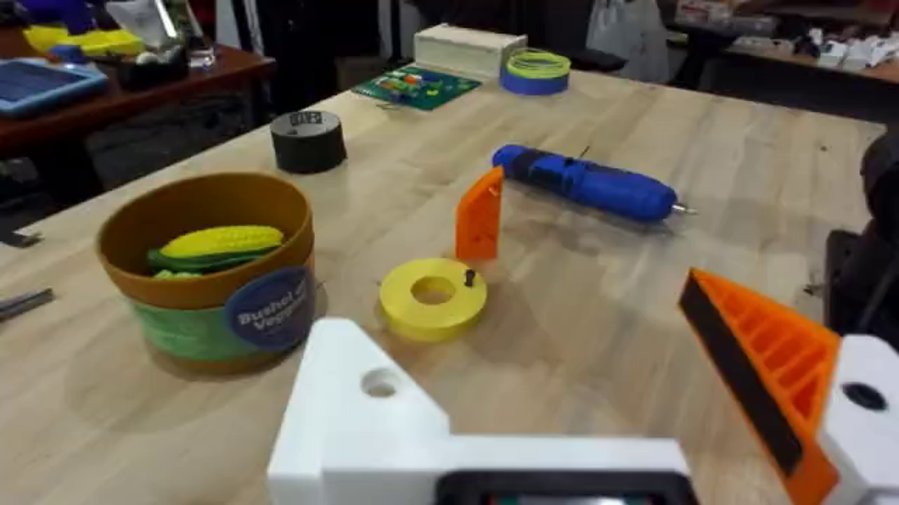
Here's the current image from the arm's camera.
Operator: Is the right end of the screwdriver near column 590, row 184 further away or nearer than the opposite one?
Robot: nearer
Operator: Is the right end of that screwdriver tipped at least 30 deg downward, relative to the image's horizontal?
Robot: no
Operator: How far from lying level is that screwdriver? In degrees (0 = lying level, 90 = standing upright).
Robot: 2 deg
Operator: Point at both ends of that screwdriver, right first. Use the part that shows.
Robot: column 695, row 214 and column 493, row 156
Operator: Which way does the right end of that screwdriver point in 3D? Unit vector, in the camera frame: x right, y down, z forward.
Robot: x=0.80, y=0.34, z=-0.49
